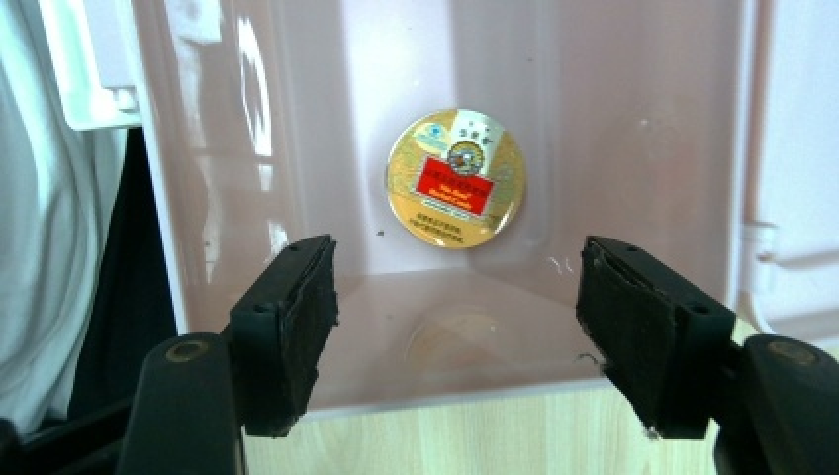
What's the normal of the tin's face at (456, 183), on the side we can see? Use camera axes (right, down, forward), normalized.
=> [0.07, 0.15, -0.99]
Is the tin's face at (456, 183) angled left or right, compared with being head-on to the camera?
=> Right
